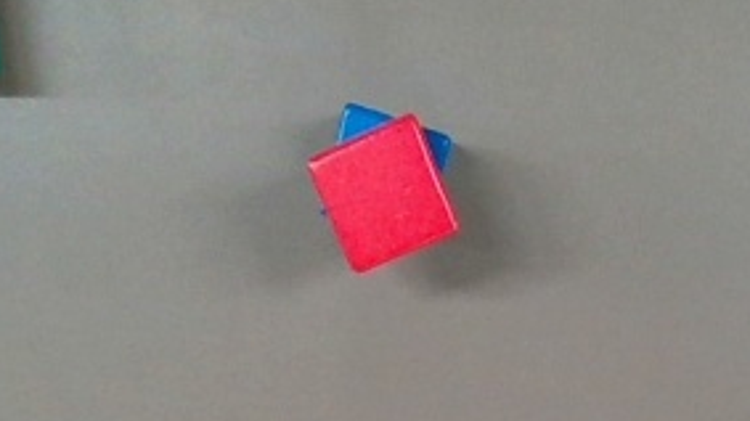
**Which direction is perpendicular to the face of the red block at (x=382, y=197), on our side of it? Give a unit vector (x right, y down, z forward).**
x=-0.14, y=0.13, z=-0.98

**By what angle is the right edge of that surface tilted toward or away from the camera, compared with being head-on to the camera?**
7 degrees toward the camera

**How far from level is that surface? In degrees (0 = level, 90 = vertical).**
7 degrees

